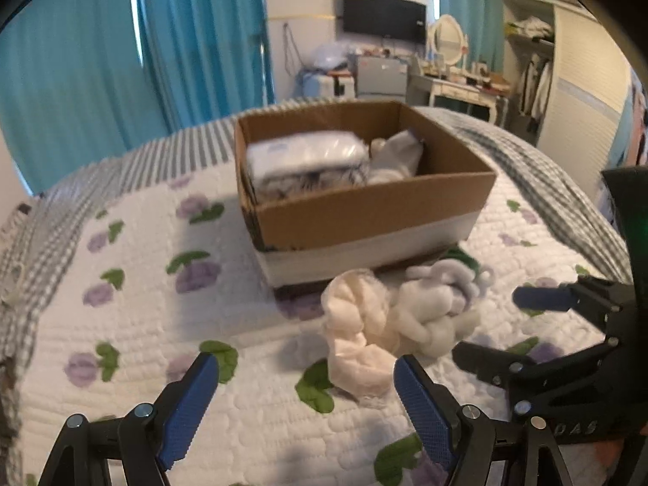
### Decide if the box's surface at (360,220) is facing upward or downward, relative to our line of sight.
Downward.

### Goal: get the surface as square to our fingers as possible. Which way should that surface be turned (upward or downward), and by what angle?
Turn it upward by 36 degrees.

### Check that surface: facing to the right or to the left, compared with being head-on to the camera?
To the right.

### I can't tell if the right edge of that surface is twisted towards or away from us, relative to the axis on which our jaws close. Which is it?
Away from us.

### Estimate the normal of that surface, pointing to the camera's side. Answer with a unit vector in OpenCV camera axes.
(0.31, 0.65, -0.70)

